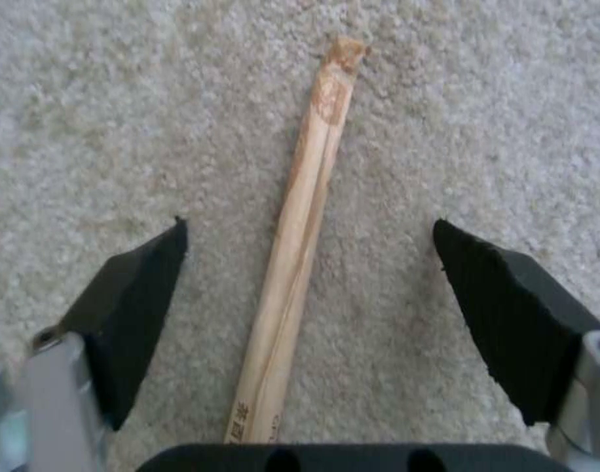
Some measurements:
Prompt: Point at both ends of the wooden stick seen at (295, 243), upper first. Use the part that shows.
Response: (344, 36) and (247, 451)

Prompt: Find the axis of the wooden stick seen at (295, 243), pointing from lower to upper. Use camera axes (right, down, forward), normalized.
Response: x=0.29, y=-0.94, z=0.18

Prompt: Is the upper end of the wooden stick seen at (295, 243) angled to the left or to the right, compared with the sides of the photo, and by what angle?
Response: 13 deg right

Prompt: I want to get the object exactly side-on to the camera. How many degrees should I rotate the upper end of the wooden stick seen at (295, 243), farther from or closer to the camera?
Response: turn it 12 deg closer to the camera

